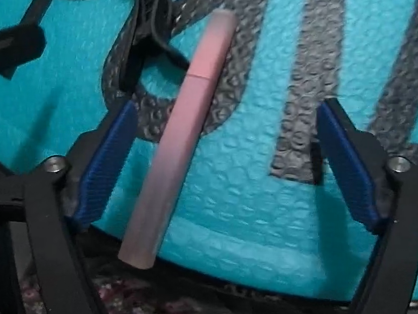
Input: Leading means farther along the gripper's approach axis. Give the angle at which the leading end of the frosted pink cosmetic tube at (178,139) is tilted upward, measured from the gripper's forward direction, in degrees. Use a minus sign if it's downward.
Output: 44
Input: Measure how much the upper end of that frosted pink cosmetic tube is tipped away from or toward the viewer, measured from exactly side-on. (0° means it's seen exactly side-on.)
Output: away by 6 degrees
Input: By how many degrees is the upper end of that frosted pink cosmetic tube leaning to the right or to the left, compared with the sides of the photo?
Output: right by 20 degrees
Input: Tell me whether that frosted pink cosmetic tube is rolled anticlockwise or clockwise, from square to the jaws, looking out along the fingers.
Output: clockwise
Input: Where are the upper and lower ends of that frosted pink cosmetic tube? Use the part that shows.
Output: (226,9) and (132,266)
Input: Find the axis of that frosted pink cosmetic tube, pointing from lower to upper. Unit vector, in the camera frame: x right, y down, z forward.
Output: (0.31, -0.95, 0.07)
